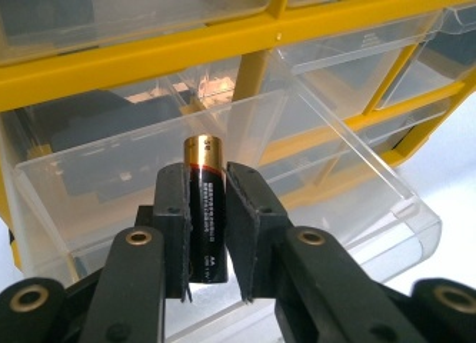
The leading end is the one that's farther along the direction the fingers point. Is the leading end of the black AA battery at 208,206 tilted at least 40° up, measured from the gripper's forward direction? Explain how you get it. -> Ends: upper 205,134; lower 210,282
Axis, lower to upper (right, down, forward): x=-0.05, y=-0.98, z=0.17
Fingers: x=-0.19, y=-0.30, z=0.93
Result: Yes
